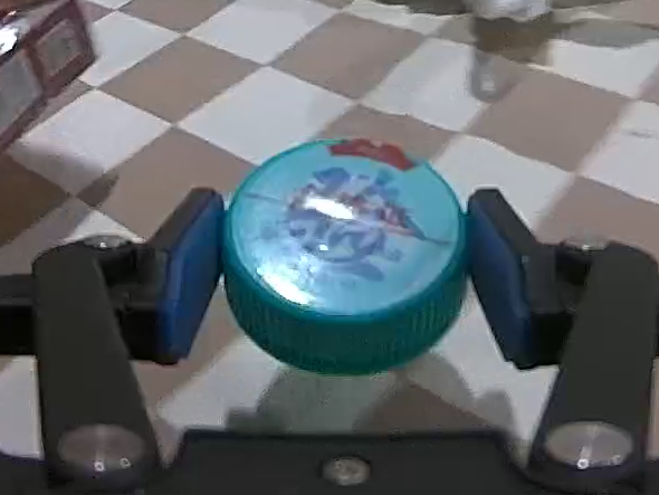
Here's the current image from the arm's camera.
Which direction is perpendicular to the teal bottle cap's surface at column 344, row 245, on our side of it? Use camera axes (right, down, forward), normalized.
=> [-0.03, -0.61, -0.79]
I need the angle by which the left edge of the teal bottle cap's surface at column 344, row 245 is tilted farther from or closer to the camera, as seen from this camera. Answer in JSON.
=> {"direction": "farther", "degrees": 1}
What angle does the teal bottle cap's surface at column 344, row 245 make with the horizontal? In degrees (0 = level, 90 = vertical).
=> 4°.
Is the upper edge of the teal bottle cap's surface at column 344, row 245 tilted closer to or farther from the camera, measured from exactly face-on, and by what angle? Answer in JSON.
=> {"direction": "farther", "degrees": 38}
